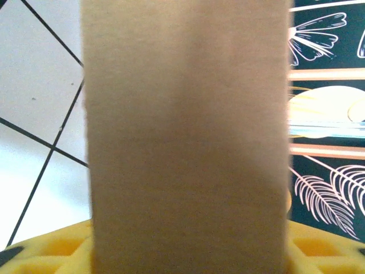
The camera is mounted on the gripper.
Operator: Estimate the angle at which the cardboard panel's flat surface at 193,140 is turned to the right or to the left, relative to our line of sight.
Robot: 2° right
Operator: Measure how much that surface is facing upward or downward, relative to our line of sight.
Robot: 5° down
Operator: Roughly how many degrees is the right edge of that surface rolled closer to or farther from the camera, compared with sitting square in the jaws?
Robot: 0°
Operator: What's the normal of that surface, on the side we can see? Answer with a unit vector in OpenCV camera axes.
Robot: (-0.01, 0.07, -1.00)
